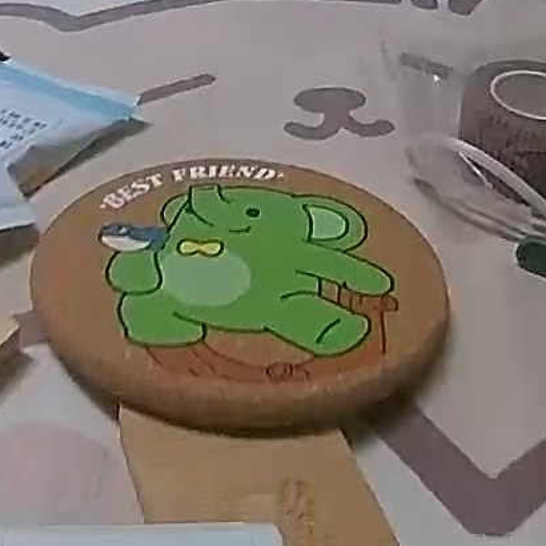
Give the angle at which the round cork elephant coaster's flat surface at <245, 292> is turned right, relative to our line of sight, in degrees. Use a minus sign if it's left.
5

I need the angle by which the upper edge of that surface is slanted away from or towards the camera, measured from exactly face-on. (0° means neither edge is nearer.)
51 degrees away

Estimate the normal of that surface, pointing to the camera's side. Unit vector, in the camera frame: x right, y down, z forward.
(0.08, -0.79, -0.61)

